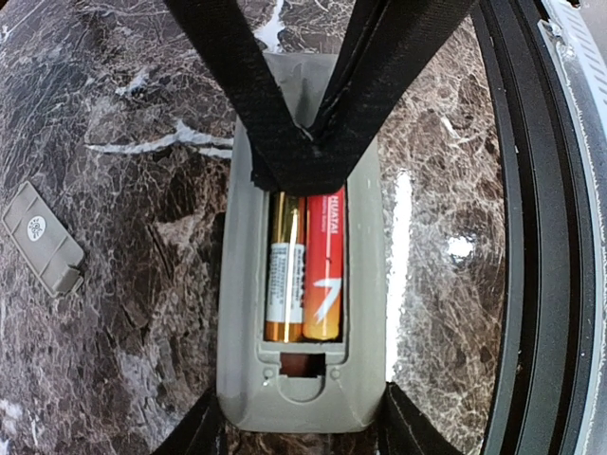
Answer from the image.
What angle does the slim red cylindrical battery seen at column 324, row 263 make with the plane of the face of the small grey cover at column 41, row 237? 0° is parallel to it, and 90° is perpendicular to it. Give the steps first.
Ends: upper column 327, row 187; lower column 320, row 339
Axis, lower to upper (right, down, forward): x=0.05, y=-0.98, z=0.20
Other normal: x=0.02, y=-0.28, z=-0.96
Result: 4 degrees
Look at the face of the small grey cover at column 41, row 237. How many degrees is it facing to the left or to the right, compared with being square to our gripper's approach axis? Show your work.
Normal (right, down, forward): x=0.02, y=-0.28, z=-0.96
Fingers: x=-0.02, y=-0.40, z=0.92
Result: right by 1 degree
